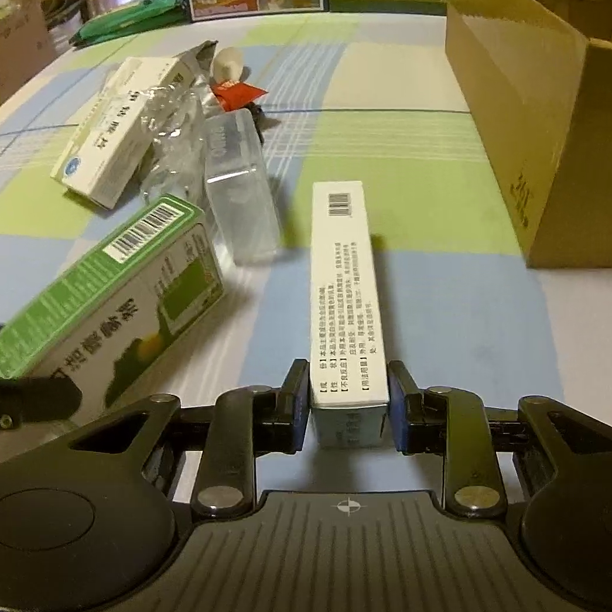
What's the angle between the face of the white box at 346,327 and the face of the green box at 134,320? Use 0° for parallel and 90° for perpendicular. 87°
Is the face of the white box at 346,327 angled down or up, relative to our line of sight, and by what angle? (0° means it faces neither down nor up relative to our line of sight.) 36° up
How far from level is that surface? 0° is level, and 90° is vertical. 2°
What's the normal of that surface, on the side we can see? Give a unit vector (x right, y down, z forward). x=-0.11, y=-0.63, z=-0.77
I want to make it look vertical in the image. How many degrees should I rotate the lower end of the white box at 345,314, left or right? turn it 3° left
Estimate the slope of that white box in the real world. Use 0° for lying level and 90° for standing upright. 1°
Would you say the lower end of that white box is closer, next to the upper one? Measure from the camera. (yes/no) yes
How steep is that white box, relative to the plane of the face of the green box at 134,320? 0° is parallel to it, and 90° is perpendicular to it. 34°
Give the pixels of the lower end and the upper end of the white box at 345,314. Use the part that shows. 353,447 and 338,181
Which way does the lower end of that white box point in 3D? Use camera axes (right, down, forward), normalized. x=-0.02, y=0.78, z=-0.62
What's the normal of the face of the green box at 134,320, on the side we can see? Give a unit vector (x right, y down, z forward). x=0.80, y=0.37, z=-0.47
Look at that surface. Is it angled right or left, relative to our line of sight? right
